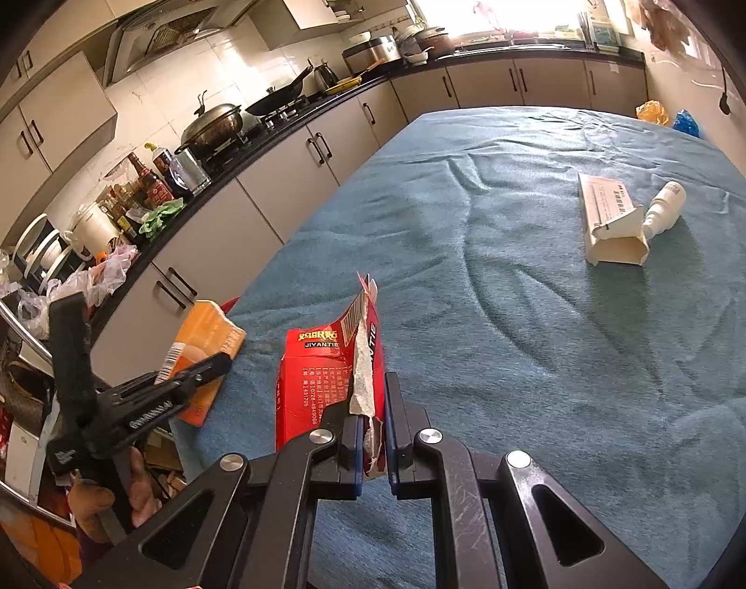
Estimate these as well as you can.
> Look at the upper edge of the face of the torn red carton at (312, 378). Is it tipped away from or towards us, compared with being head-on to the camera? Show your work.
Normal (right, down, forward): (-0.13, -0.69, -0.71)
Result: away
